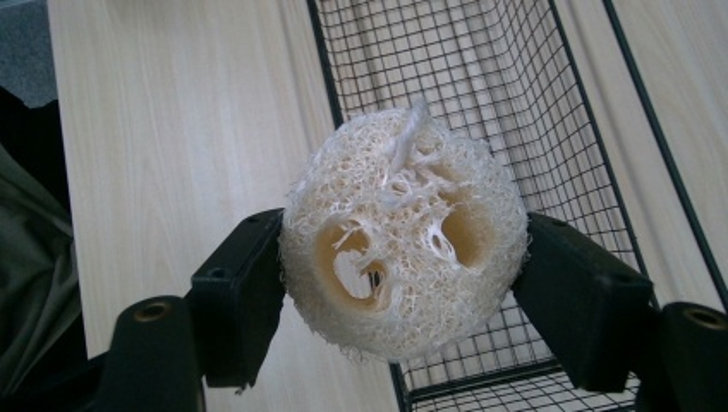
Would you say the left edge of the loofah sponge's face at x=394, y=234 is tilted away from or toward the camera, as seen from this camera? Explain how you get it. Normal (right, down, forward): x=0.07, y=-0.02, z=-1.00
Result: toward
